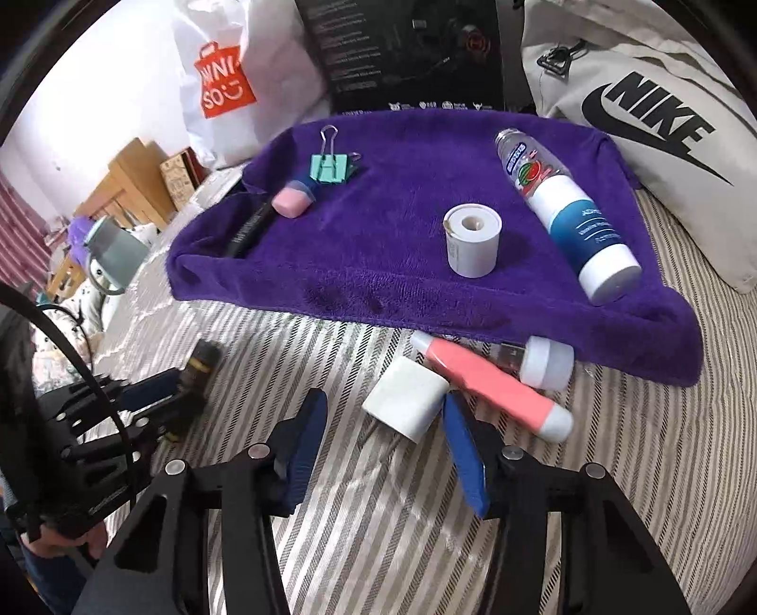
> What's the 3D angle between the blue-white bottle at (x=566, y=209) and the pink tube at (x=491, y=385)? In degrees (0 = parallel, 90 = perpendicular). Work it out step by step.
Ends: lower (x=621, y=296); upper (x=499, y=133)
Axis, upper to lower (right, down, forward): [0.08, 0.82, -0.56]
Other ends: right (x=569, y=434); left (x=413, y=335)
Other axis, left to right: [0.74, 0.46, -0.49]
Result: 44°.
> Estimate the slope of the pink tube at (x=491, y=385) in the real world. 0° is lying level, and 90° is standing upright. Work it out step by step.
Ends: right (x=569, y=434); left (x=413, y=335)
Axis, left to right (right, down, forward): [0.74, 0.46, -0.49]
Up: [-0.26, -0.50, -0.83]
Result: 1°.
